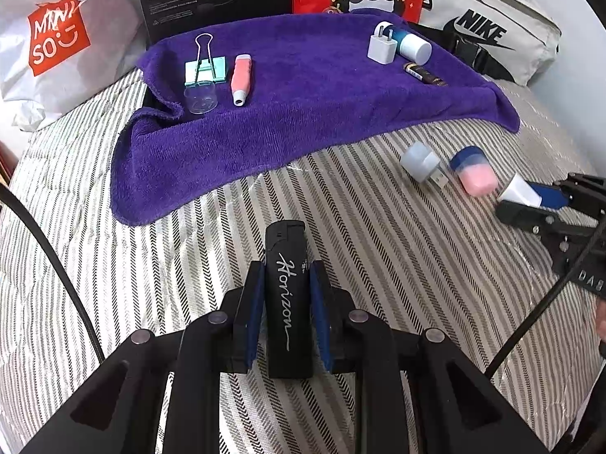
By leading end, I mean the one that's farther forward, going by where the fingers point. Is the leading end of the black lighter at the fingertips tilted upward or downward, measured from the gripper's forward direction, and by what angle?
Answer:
45 deg up
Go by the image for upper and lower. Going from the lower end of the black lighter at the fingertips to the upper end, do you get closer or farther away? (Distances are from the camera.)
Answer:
farther away
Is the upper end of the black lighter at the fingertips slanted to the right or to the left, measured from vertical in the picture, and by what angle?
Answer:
3 deg left
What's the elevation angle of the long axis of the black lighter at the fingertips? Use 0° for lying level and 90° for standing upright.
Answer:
3 deg
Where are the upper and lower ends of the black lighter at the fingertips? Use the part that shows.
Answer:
[283, 220] and [292, 380]
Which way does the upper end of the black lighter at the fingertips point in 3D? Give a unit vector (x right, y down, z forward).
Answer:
[-0.08, -0.91, 0.41]
